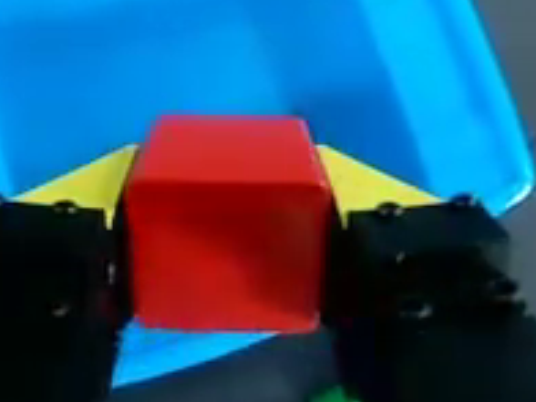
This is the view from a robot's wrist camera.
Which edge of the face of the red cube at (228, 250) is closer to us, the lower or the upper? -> the upper edge
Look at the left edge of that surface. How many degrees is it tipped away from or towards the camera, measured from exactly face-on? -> towards the camera by 1°
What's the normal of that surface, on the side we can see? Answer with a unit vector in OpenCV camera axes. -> [0.08, 0.35, -0.93]
